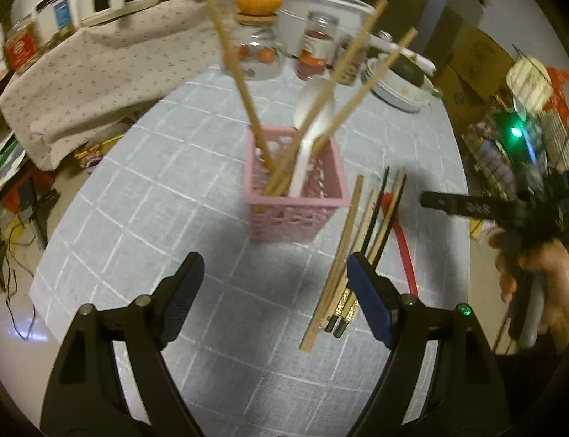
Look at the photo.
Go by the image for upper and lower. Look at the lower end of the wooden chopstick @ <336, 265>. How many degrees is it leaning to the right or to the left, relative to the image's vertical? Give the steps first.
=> Ends: lower <301, 350>; upper <361, 175>
Result: left by 19 deg
